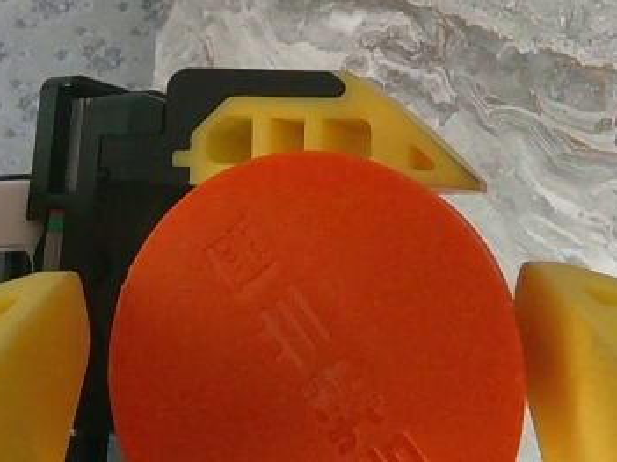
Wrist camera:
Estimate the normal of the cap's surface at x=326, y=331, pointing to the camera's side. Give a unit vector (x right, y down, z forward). x=-0.10, y=0.07, z=-0.99
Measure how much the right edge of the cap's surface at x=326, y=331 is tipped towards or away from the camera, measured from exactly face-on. Towards the camera by 4°.
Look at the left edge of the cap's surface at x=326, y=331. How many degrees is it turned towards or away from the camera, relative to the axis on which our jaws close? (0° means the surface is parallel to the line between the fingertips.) Away from the camera by 6°.
